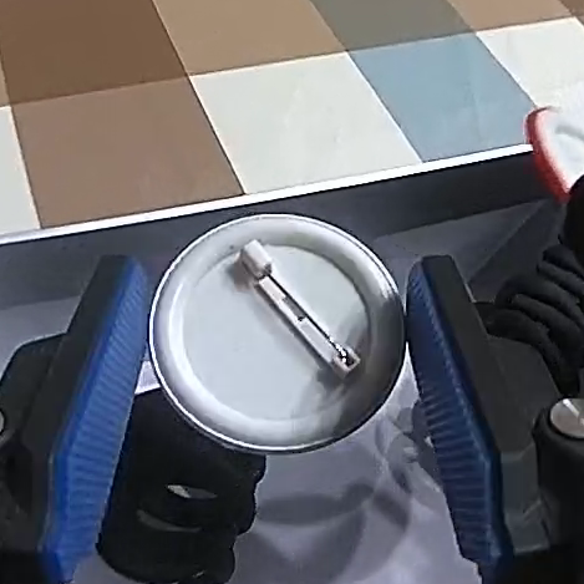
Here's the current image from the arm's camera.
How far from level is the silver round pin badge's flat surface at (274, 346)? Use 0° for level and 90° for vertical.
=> 15°
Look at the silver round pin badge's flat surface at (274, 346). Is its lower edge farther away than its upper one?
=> no
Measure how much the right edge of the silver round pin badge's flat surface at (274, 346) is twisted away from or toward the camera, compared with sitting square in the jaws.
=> 0°
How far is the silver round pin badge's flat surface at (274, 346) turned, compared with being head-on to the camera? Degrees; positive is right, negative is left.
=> 1
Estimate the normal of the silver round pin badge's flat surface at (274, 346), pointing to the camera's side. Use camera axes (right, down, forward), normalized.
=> x=0.04, y=-0.34, z=-0.94
